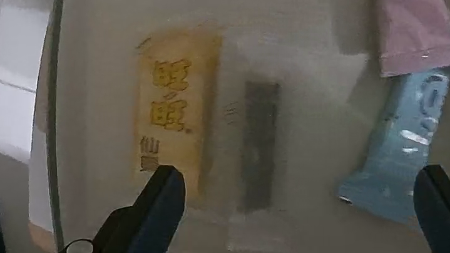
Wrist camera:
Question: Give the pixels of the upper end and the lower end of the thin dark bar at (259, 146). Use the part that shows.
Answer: (266, 78) and (254, 214)

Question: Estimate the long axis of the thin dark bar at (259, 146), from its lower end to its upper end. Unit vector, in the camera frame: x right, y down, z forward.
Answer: x=0.09, y=-0.99, z=-0.12

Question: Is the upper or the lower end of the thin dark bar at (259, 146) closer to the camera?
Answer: The upper end

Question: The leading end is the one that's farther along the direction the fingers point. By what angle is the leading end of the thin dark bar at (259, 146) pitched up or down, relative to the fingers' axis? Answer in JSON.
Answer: {"direction": "up", "degrees": 73}

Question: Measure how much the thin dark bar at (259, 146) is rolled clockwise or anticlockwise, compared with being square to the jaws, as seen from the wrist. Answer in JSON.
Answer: {"direction": "clockwise", "degrees": 5}

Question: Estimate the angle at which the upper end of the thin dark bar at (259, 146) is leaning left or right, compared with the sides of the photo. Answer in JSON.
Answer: {"direction": "right", "degrees": 5}

